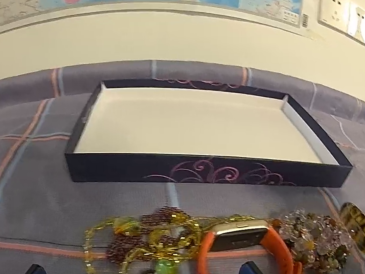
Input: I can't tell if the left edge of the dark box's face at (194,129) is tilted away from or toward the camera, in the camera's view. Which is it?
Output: toward the camera
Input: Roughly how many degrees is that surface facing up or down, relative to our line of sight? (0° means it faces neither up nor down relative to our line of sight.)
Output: up by 59 degrees
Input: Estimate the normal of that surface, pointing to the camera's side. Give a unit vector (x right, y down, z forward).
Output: [0.10, -0.83, -0.55]
